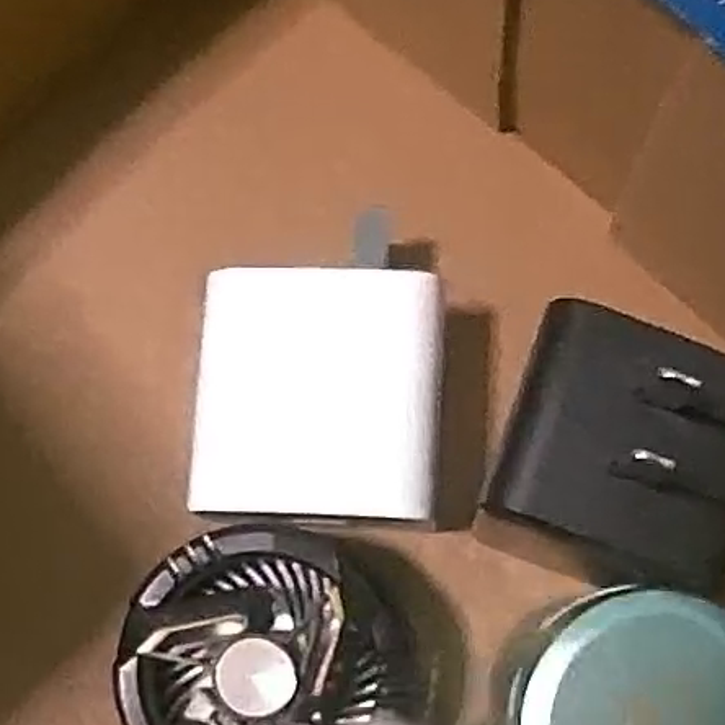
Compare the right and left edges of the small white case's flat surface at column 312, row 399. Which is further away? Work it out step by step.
Normal (right, down, forward): x=-0.12, y=-0.27, z=-0.96
Result: left
